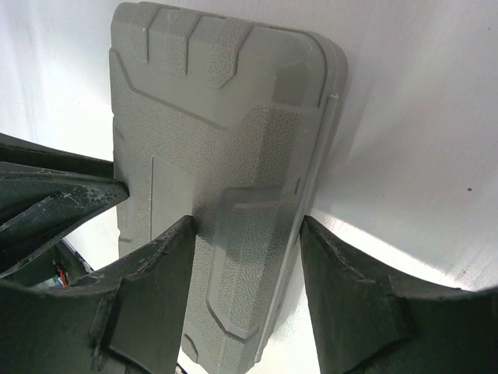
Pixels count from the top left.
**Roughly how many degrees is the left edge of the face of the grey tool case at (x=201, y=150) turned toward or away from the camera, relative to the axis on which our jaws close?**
38° away from the camera

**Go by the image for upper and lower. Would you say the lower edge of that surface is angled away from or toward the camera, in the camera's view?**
Away from the camera

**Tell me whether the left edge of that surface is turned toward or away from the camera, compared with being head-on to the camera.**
Away from the camera

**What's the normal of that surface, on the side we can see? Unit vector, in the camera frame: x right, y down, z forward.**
[-0.61, 0.28, -0.74]

